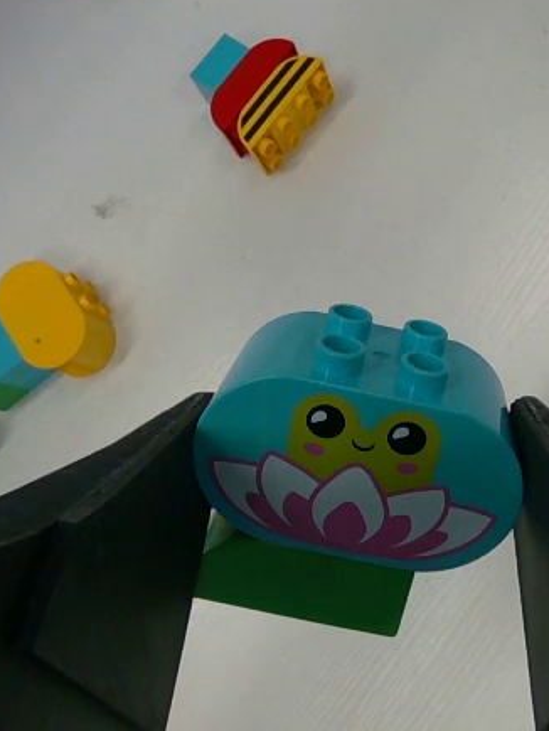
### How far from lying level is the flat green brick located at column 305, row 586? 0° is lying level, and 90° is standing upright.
12°.

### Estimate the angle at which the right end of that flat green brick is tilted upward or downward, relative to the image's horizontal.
13° downward.

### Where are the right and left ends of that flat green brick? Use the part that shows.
column 407, row 610 and column 201, row 562

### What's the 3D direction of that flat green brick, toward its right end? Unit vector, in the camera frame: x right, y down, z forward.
[0.96, 0.25, -0.10]

